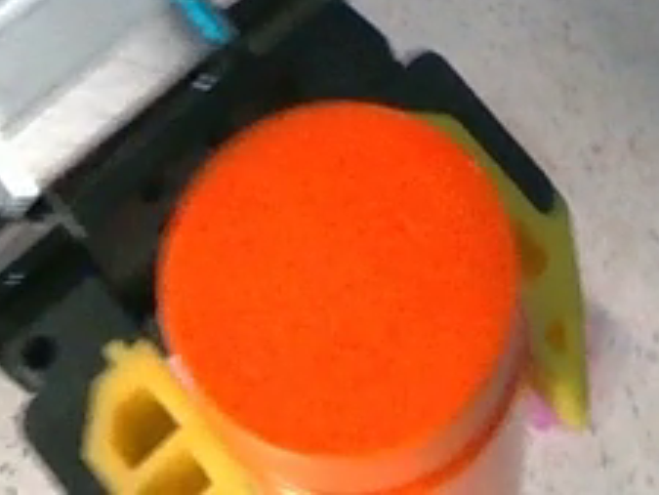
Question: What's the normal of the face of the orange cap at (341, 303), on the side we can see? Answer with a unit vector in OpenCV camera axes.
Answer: (-0.08, -0.32, -0.94)

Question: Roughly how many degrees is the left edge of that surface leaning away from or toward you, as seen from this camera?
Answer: 4° away

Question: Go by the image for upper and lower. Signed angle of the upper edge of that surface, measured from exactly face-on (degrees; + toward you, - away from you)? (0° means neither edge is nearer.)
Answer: -16

